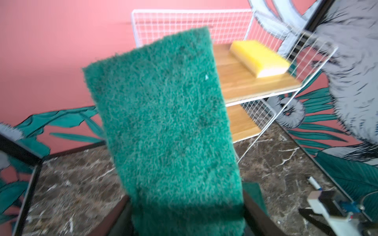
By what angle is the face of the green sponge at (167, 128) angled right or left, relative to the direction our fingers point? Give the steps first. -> Normal (right, down, forward): [-0.06, 0.14, -0.99]
Fingers: [-0.04, -0.47, 0.88]
Result: Left by 6°
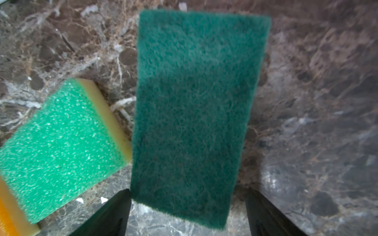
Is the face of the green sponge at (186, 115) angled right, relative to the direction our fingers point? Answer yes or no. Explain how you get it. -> Normal (right, down, forward): [-0.18, 0.12, -0.98]
Fingers: [-0.02, -0.42, 0.91]
Result: No
